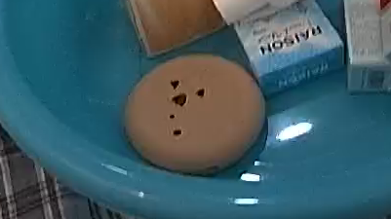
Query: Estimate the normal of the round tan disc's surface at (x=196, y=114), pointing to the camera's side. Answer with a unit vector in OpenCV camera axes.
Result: x=-0.15, y=-0.53, z=-0.84
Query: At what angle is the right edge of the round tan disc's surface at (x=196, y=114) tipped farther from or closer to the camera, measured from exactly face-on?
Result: closer by 10 degrees
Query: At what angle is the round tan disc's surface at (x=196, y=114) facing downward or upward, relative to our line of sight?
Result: up by 32 degrees
